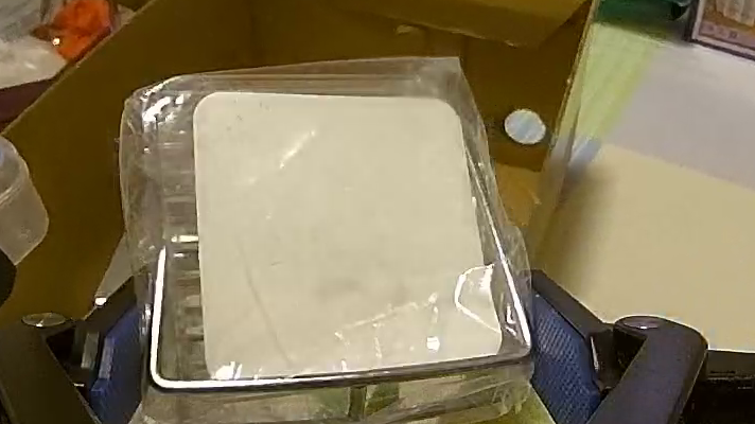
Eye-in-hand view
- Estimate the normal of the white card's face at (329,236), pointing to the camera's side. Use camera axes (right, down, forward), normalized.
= x=0.20, y=-0.33, z=-0.92
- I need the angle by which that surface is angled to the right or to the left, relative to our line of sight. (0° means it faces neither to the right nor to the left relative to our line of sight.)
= To the right by 9°
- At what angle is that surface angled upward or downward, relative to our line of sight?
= Upward by 17°
